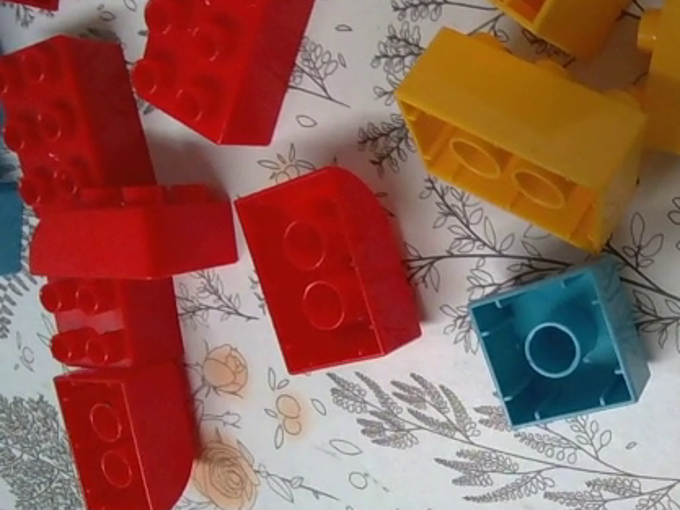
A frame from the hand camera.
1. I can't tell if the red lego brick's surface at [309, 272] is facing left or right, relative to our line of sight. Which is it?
Left.
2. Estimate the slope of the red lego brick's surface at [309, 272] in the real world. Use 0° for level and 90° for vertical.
6°.
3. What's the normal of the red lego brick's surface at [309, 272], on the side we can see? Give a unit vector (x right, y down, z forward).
x=-0.50, y=0.10, z=-0.86
